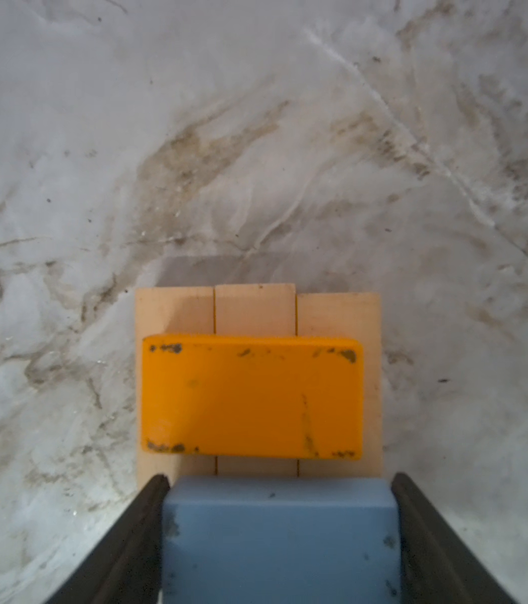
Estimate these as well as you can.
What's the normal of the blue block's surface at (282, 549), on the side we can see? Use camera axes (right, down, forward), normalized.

x=-0.04, y=-0.04, z=-1.00

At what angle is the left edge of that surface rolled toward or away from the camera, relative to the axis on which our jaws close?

0°

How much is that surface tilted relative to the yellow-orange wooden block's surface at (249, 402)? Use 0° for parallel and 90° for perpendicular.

5°

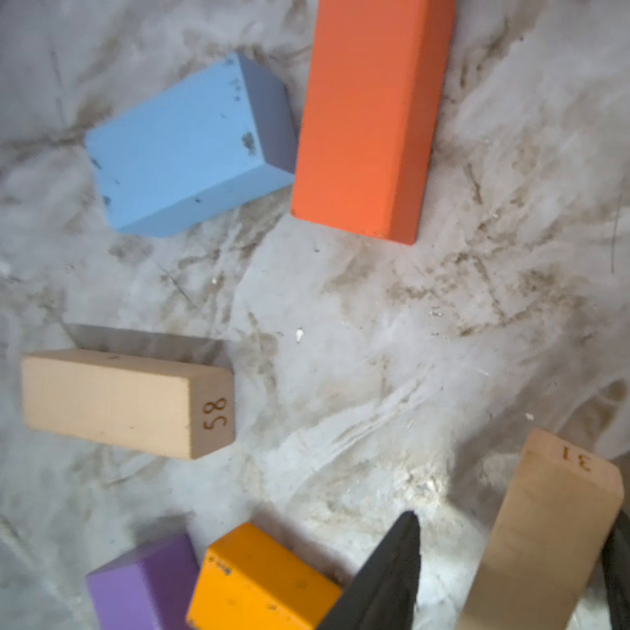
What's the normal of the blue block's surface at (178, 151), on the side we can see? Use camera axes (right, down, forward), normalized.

x=-0.65, y=0.09, z=-0.76

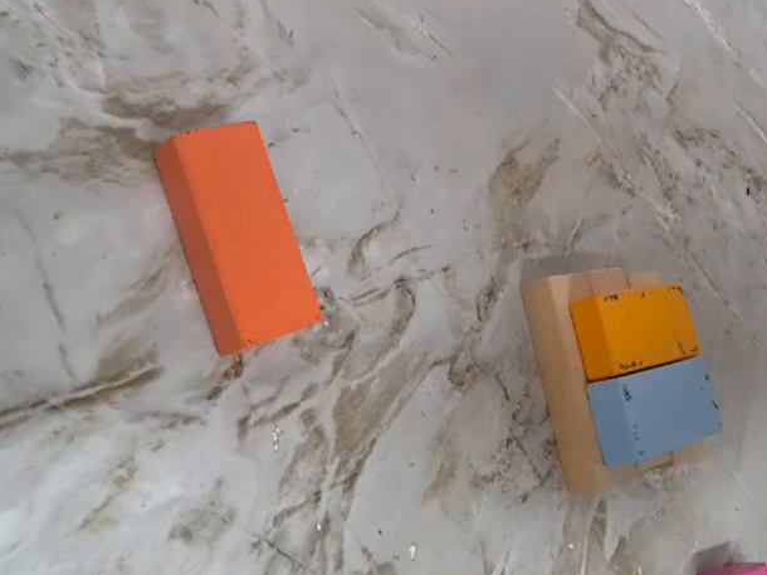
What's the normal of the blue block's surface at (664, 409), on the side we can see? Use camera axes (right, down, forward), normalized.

x=0.62, y=-0.24, z=-0.75

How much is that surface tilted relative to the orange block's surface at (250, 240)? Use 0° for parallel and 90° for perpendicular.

1°

